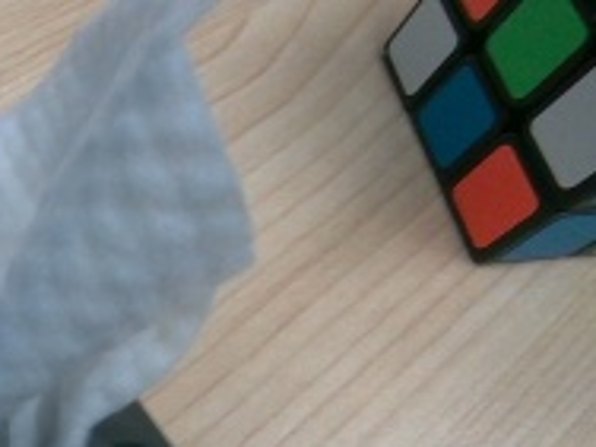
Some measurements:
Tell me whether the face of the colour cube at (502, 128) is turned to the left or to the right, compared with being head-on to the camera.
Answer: To the left.
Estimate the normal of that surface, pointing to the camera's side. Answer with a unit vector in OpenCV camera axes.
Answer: [-0.84, 0.04, -0.54]
